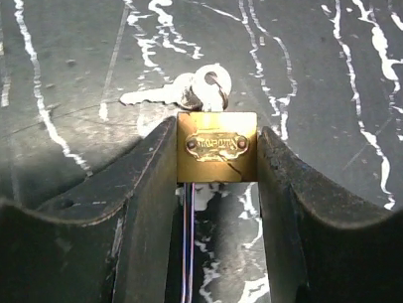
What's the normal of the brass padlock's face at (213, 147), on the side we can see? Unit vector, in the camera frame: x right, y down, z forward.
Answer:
(-0.08, 0.17, -0.98)
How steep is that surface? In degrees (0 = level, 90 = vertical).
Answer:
26 deg
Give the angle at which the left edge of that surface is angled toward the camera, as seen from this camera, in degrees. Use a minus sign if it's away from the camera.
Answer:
-3
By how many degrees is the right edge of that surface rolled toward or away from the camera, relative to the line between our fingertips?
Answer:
toward the camera by 1 deg
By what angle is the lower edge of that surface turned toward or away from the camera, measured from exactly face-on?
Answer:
away from the camera by 9 deg
